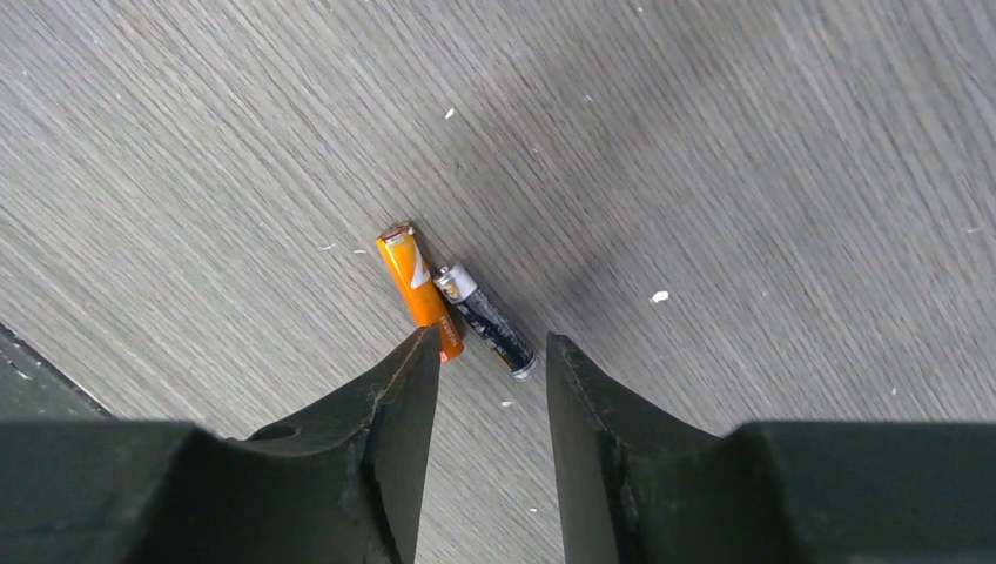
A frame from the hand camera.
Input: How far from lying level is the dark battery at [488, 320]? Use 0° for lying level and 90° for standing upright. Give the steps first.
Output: Ends: lower [534, 373]; upper [441, 268]
Axis, upper to lower (right, down, forward): (0.61, 0.72, 0.34)
Up: (-0.09, 0.40, -0.91)
Result: 5 degrees
